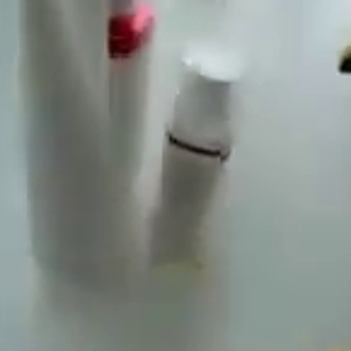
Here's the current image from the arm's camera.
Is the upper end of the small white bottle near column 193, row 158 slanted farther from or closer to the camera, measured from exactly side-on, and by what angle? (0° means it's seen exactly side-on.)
Closer by 40°
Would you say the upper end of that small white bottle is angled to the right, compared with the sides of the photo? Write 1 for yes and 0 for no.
1
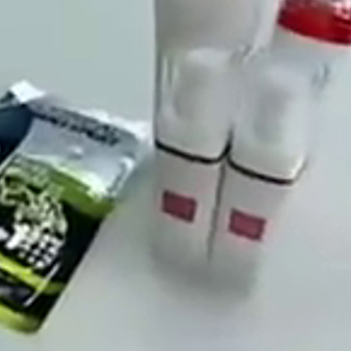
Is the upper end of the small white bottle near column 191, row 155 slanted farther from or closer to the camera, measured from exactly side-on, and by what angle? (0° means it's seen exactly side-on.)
Closer by 38°
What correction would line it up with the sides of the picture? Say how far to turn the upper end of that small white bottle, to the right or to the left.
Turn it left by 7°
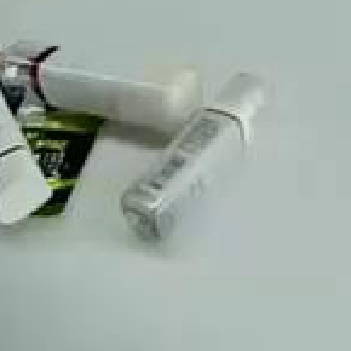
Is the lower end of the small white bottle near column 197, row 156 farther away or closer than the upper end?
Closer
